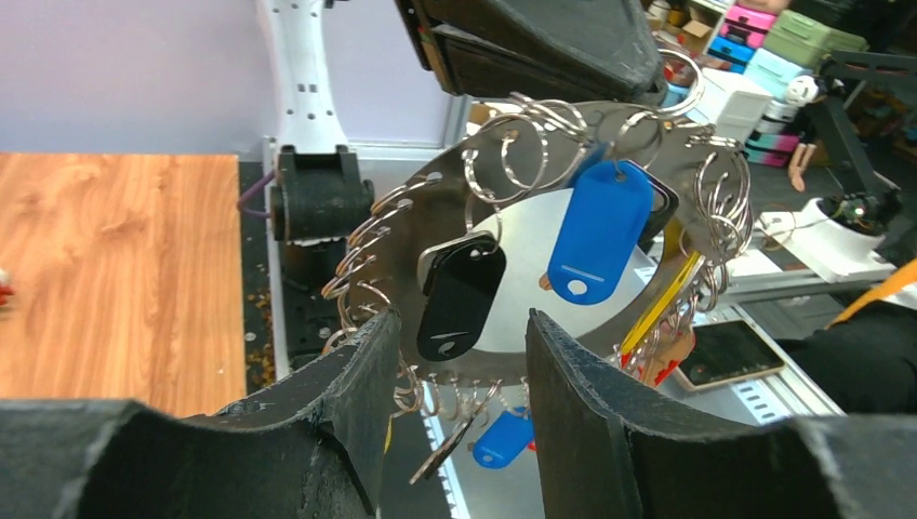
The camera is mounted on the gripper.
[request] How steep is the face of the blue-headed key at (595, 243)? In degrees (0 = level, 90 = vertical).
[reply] 80°.
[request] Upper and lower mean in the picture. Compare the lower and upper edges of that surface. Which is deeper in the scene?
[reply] Lower.
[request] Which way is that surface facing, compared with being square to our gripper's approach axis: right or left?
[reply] Left.
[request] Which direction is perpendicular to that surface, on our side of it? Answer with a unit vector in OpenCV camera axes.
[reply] [-0.17, 0.47, -0.87]
